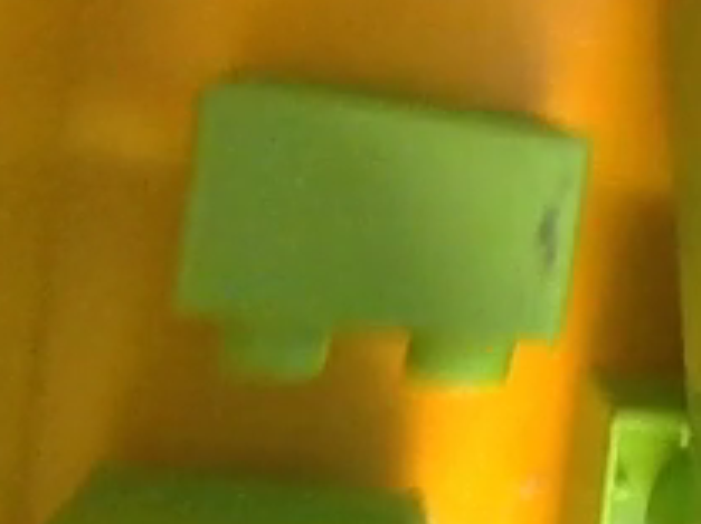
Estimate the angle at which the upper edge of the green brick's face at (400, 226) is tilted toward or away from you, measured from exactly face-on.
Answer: toward me by 3°
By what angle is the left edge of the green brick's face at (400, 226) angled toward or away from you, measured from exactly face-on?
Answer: toward me by 4°
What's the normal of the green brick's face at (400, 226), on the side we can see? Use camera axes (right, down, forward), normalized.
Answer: (0.04, 0.08, -1.00)
